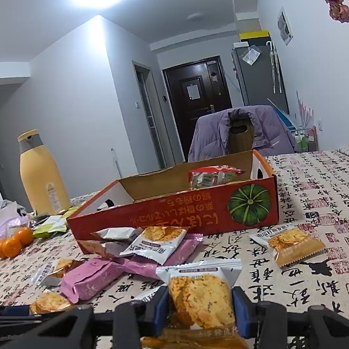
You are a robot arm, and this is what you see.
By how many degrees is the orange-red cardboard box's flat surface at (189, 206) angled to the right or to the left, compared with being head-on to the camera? to the left by 7°
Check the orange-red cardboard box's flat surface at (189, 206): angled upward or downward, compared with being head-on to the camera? downward
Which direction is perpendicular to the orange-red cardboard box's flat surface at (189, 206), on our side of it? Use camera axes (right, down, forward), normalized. x=-0.17, y=0.30, z=-0.94
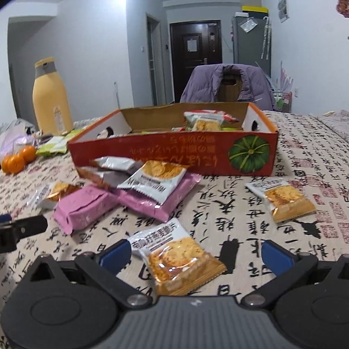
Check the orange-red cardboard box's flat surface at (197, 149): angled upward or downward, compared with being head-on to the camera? downward
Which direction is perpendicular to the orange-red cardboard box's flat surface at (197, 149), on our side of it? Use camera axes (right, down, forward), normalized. x=-0.15, y=0.56, z=-0.82
